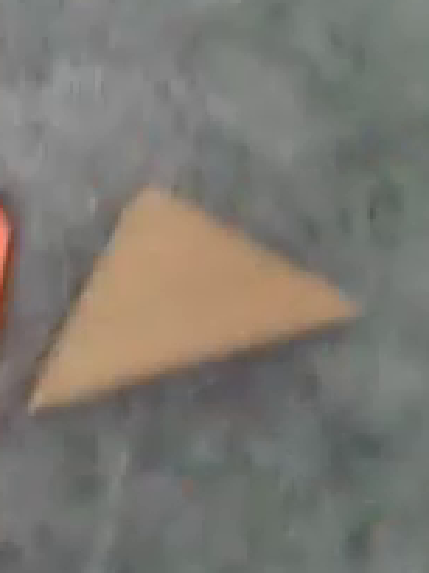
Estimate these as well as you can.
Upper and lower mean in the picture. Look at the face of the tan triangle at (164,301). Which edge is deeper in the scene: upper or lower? Upper.
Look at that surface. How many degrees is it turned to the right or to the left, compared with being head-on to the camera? 17° right.
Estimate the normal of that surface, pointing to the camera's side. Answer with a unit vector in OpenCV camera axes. x=0.32, y=-0.25, z=-0.91
